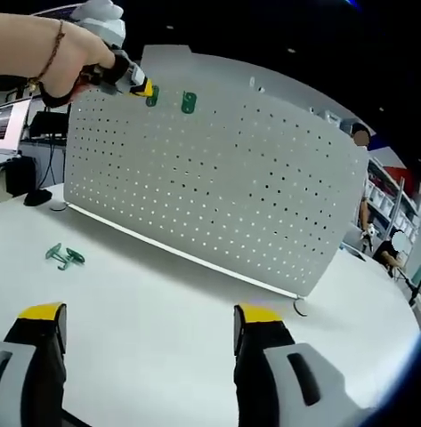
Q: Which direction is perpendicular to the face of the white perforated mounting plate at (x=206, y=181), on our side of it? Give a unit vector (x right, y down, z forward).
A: x=-0.14, y=0.29, z=-0.94
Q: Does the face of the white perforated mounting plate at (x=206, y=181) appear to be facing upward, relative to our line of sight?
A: no
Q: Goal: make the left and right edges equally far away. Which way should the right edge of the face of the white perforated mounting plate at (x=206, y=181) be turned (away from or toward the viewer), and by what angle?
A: turn it 9° away from the viewer
